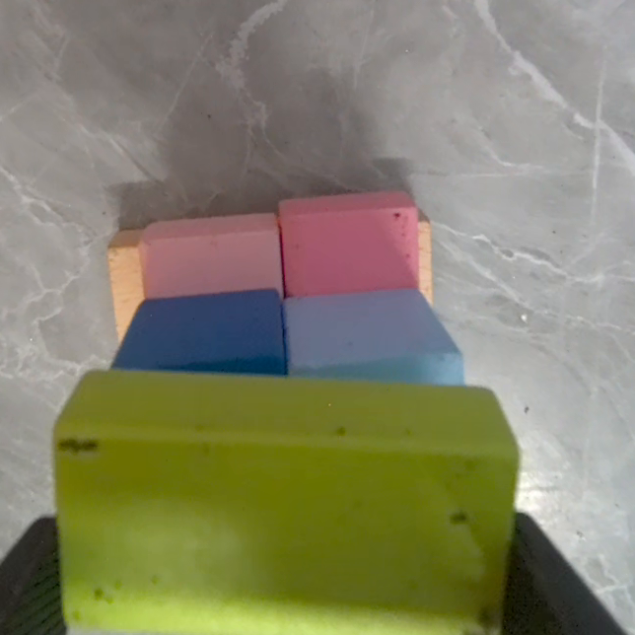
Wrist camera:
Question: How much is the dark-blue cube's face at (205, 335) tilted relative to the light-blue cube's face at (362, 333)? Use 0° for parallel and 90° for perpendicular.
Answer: 3°

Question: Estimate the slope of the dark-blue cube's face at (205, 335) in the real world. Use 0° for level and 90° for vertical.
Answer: 84°

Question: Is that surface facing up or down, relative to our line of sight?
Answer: Up

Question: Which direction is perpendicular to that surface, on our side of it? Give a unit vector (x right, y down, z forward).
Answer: [-0.06, -0.88, -0.47]

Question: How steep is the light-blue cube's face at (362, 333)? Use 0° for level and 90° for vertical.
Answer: 88°

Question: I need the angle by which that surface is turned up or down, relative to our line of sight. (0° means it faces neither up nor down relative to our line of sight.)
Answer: Up by 63°

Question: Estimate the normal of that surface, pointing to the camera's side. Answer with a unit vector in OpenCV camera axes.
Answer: [-0.07, -0.90, -0.42]

